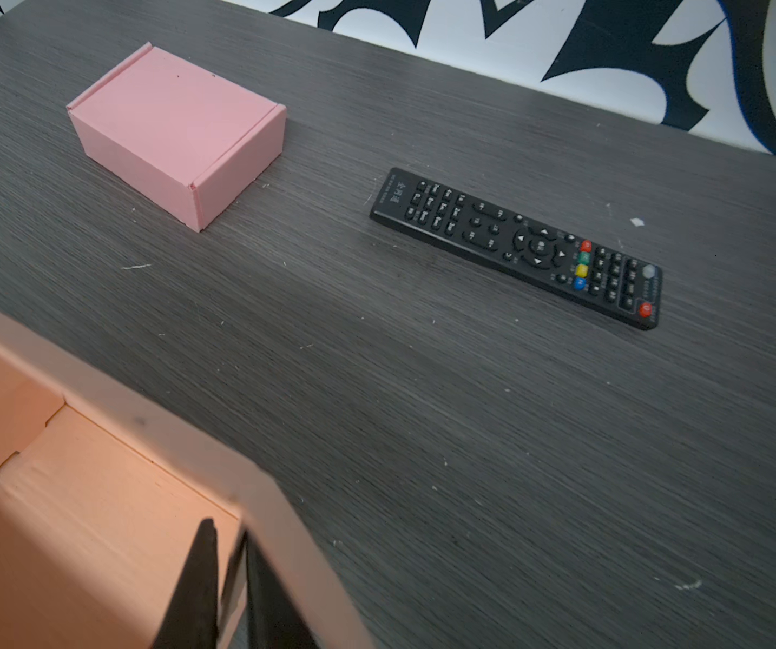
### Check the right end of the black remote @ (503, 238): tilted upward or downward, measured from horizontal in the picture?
down

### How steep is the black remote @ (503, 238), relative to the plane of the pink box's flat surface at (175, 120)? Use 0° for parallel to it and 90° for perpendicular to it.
4°

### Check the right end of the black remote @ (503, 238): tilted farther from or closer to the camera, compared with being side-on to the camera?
farther

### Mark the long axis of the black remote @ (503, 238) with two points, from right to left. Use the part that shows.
(672, 309) and (381, 187)

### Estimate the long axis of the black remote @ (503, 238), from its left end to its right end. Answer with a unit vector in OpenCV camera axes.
x=0.88, y=0.46, z=0.11

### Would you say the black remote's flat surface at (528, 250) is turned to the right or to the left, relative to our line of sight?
right

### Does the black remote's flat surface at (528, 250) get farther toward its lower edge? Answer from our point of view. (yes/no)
no

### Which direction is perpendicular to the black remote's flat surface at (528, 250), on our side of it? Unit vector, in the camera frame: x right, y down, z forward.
x=0.32, y=-0.40, z=-0.86

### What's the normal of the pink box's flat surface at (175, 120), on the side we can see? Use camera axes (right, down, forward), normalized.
x=0.25, y=-0.44, z=-0.86

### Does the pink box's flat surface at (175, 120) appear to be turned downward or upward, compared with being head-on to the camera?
up

